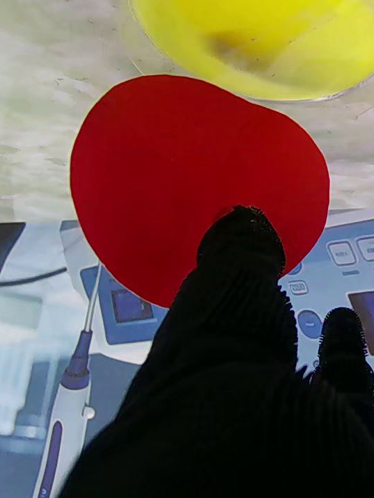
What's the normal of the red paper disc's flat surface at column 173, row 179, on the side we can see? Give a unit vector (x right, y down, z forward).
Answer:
[0.16, -0.13, -0.98]
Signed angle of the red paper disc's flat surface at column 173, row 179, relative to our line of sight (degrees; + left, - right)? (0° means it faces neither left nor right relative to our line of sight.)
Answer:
-8
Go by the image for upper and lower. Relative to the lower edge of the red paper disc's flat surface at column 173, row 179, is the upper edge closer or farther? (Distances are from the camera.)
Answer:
farther
